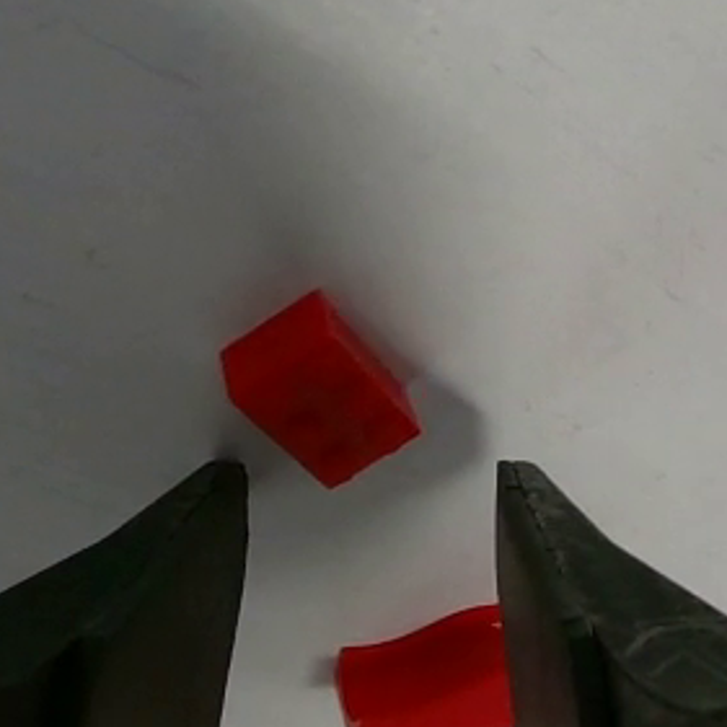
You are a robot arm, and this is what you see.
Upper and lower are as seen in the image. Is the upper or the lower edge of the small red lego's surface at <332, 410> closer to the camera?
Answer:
the upper edge
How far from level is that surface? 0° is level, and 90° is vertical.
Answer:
2°
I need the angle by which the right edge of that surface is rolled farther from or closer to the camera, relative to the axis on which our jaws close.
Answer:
farther from the camera by 13°
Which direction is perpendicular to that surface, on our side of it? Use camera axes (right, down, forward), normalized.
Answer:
(0.20, 0.64, -0.74)
